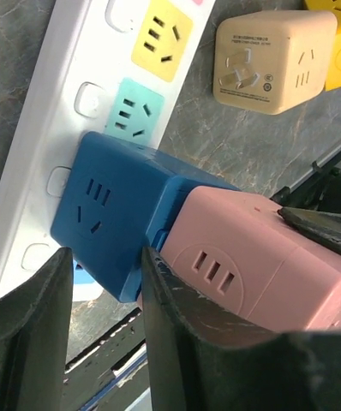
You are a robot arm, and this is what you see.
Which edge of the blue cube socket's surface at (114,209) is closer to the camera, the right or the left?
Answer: The right edge.
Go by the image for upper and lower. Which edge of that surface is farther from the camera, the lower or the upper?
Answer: The upper edge.
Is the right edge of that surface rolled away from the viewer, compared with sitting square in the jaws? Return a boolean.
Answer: False
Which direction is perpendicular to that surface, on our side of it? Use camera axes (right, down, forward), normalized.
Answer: x=-0.58, y=-0.11, z=-0.81
